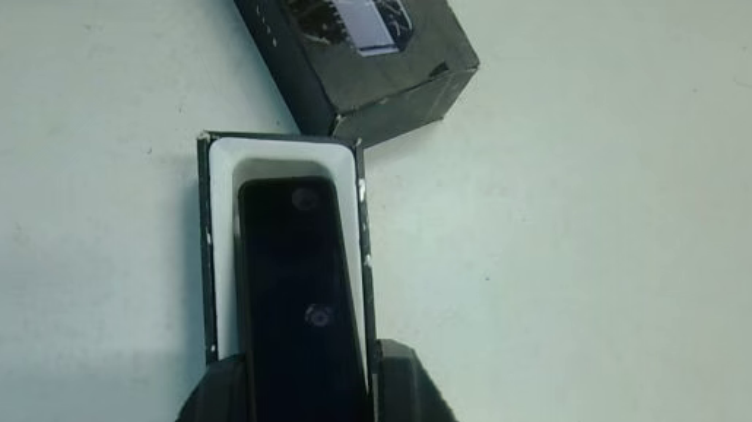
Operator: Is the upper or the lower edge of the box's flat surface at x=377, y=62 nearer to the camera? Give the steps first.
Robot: Normal (right, down, forward): [0.27, -0.44, -0.86]
Result: lower
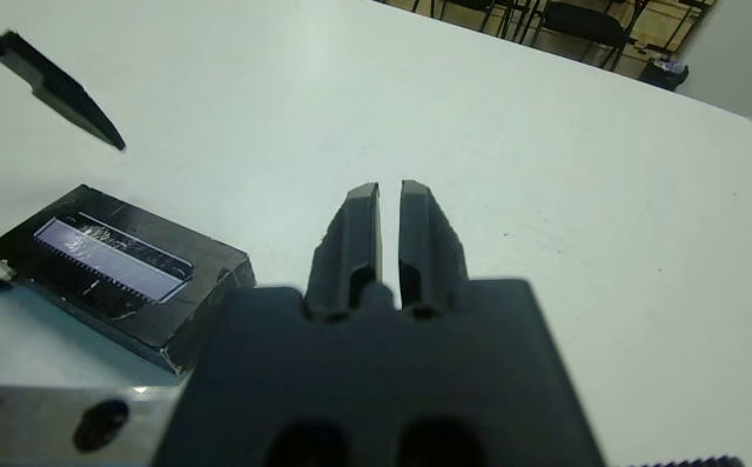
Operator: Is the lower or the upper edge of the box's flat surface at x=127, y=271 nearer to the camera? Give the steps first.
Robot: Normal (right, down, forward): [0.10, -0.61, -0.79]
Result: lower
